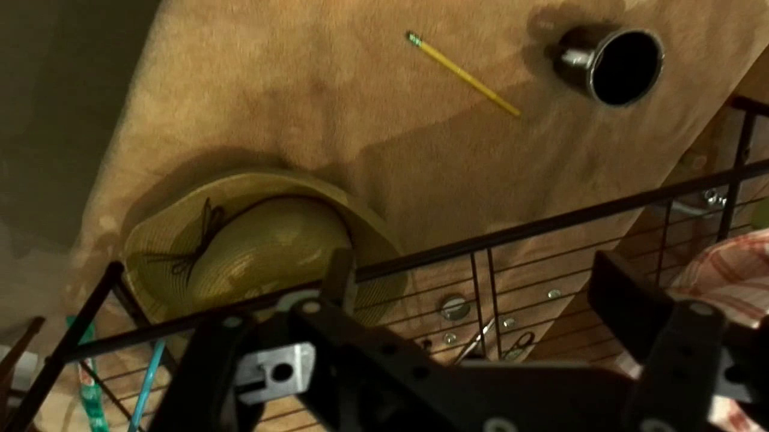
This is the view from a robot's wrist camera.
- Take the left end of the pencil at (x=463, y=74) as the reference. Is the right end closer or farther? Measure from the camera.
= Farther.
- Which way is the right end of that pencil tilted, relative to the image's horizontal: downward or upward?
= Down.
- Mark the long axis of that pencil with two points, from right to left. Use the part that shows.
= (x=519, y=115) and (x=406, y=33)
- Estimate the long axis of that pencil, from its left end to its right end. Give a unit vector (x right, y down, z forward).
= [0.82, 0.41, 0.40]
